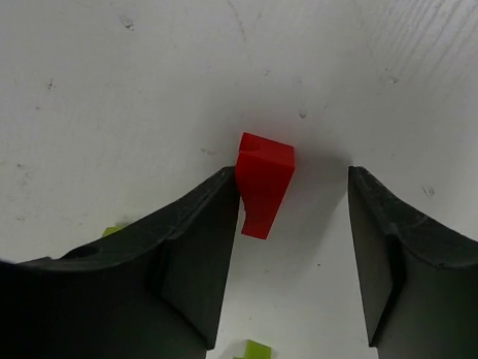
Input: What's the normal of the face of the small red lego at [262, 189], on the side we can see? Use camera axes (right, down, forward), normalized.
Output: x=-0.17, y=0.62, z=-0.77
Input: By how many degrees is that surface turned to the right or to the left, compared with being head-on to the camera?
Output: Left by 9 degrees
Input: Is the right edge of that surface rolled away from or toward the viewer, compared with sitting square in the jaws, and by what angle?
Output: Toward by 2 degrees
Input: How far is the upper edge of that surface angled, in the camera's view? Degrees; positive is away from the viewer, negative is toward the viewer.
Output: -40
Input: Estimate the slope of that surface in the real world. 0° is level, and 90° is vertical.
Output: 8 degrees
